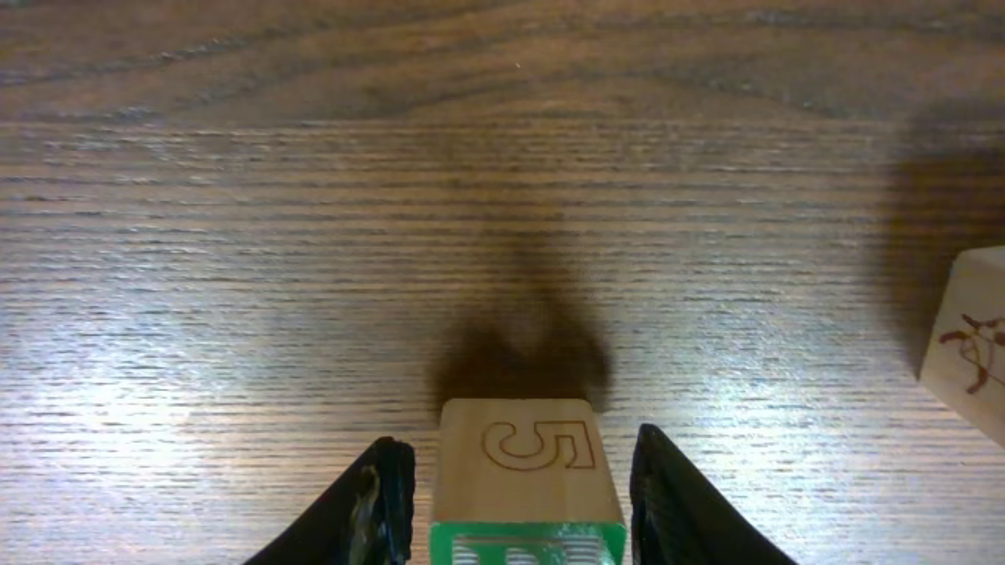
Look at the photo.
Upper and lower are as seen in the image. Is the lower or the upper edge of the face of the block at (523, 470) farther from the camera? the upper edge
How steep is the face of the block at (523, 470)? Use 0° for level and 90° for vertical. 86 deg
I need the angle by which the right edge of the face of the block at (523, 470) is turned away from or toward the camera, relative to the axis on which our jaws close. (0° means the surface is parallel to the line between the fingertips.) 0 deg
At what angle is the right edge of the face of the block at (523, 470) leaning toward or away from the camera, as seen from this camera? 3 deg away from the camera
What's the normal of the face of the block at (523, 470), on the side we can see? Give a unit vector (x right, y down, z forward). [0.01, -0.89, -0.46]
